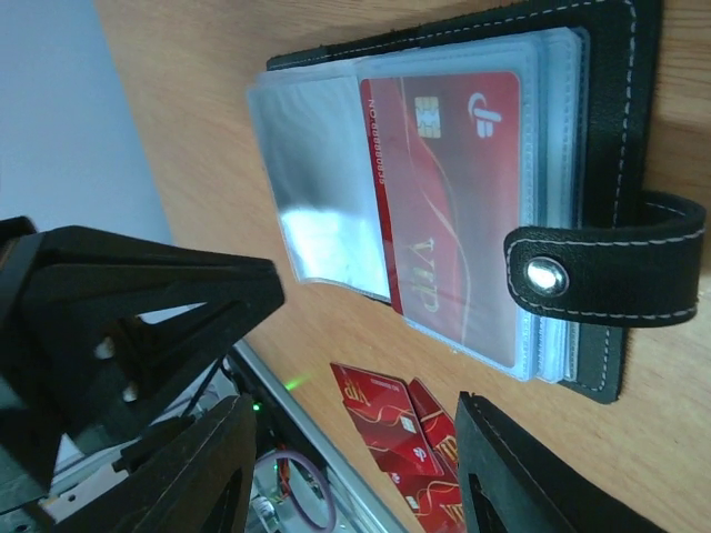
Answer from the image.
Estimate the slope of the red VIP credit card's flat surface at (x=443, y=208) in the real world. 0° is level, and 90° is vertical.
2°
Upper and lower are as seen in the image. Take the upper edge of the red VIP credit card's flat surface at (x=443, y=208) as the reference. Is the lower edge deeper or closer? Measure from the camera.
Deeper
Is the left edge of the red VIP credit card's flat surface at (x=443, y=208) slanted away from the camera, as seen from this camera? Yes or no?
Yes
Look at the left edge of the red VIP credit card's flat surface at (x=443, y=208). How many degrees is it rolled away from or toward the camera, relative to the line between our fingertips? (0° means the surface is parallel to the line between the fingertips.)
Away by 49°
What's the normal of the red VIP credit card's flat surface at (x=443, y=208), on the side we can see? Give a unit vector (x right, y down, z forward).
(-0.76, 0.41, -0.52)
